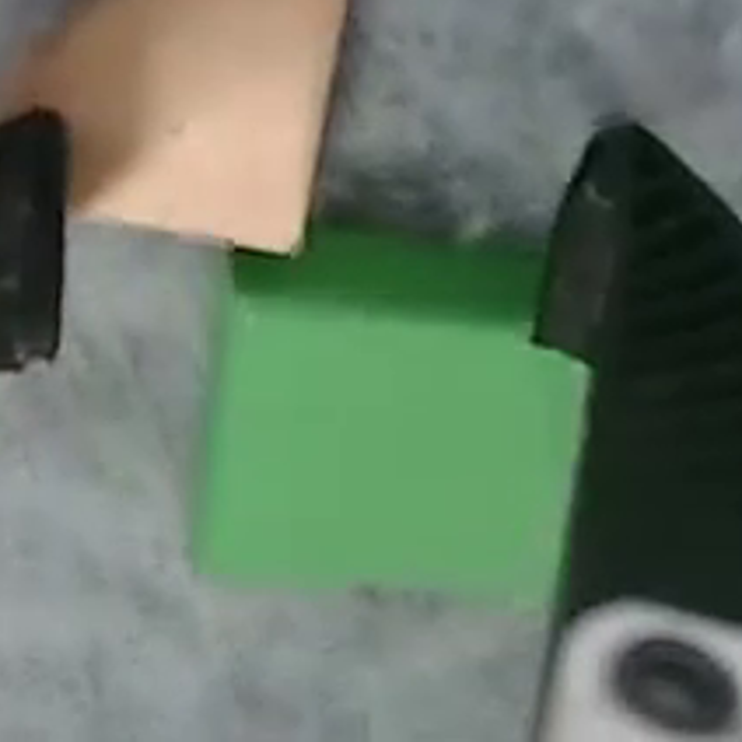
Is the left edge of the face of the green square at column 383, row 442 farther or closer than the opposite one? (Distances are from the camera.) Closer.
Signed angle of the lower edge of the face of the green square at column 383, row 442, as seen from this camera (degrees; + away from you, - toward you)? 49
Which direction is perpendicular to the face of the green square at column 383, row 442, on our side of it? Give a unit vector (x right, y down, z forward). [0.12, 0.72, -0.68]
